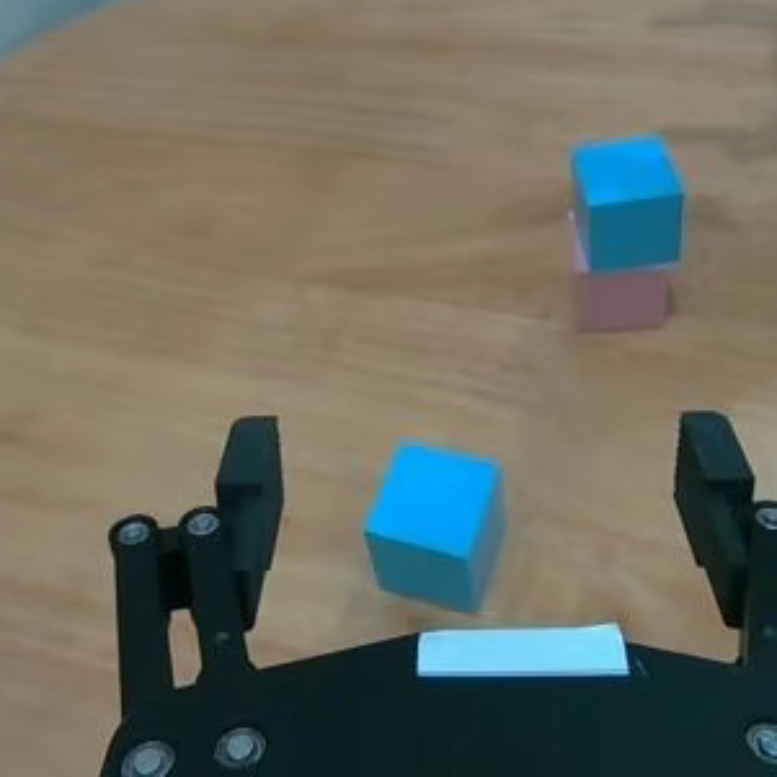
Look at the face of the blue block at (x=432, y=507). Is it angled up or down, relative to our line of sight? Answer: up
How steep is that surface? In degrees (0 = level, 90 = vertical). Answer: 1 degree
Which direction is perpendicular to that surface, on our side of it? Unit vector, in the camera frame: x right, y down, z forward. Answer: [-0.14, -0.61, -0.78]
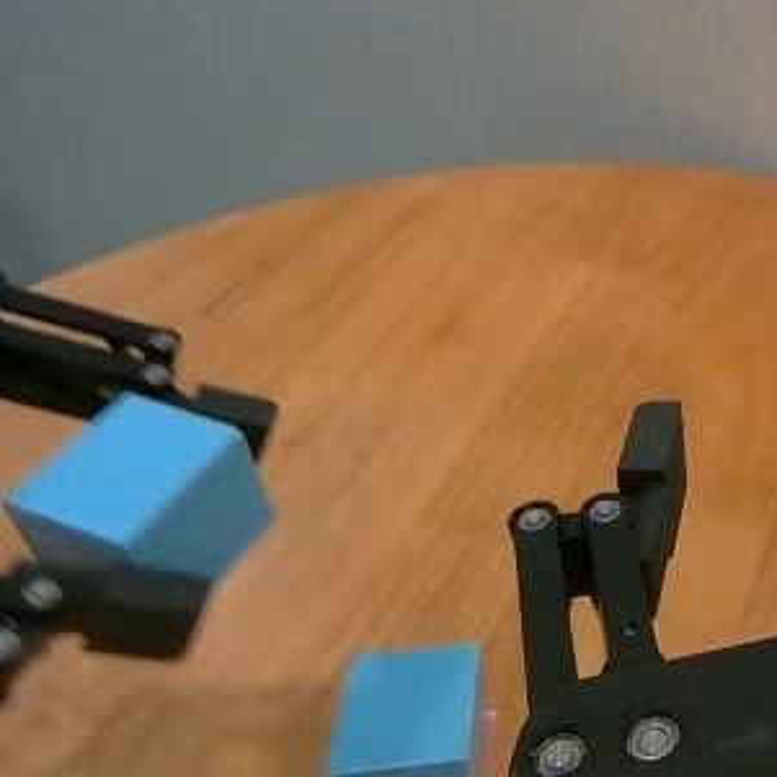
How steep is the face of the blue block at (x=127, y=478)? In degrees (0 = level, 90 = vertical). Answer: 8 degrees
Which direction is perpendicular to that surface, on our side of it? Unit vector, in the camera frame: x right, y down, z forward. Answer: [-0.21, -0.67, -0.72]
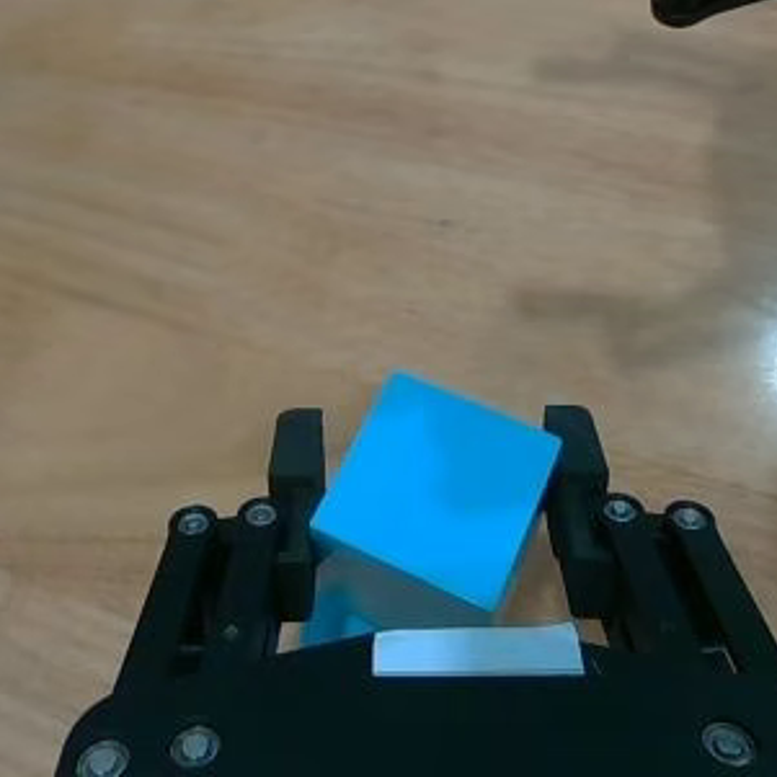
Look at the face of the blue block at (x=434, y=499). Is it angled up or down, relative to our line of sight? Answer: up
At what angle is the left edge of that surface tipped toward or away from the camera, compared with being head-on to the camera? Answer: toward by 3 degrees
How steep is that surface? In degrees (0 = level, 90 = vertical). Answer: 7 degrees
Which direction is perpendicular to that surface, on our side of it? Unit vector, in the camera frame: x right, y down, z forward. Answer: [0.02, -0.47, -0.89]
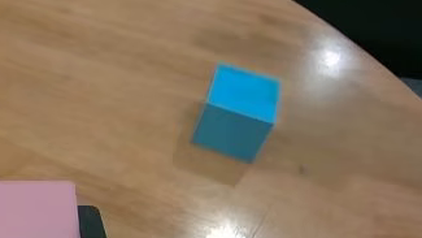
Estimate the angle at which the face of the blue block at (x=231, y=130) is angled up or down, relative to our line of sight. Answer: down by 47 degrees
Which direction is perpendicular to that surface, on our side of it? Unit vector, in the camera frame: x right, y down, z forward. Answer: [-0.17, 0.71, -0.68]
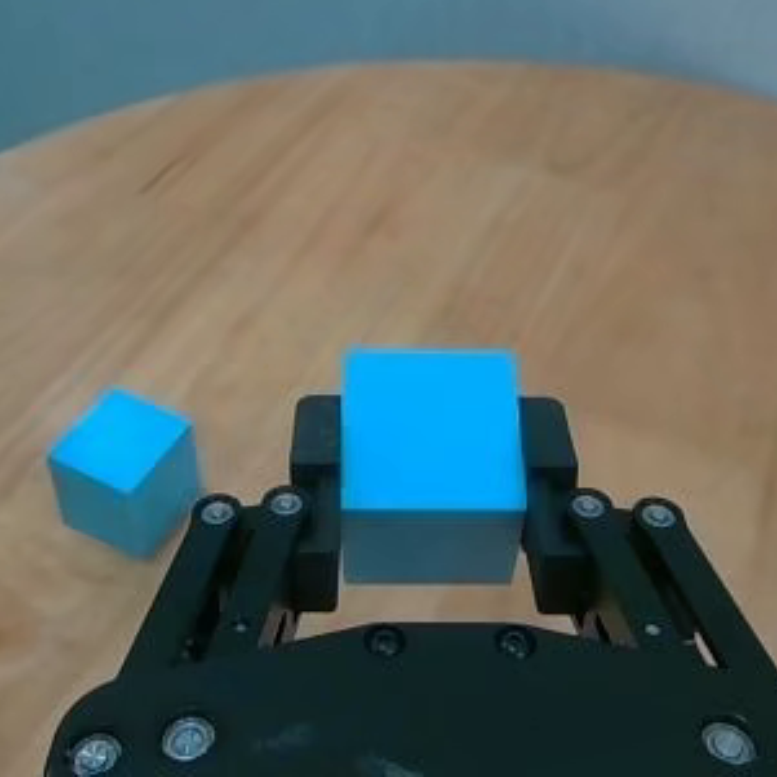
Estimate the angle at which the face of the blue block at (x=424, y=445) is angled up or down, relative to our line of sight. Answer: up by 32 degrees
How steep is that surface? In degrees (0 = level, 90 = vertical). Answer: 10 degrees
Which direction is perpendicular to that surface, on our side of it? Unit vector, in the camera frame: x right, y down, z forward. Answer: [0.03, -0.57, -0.82]
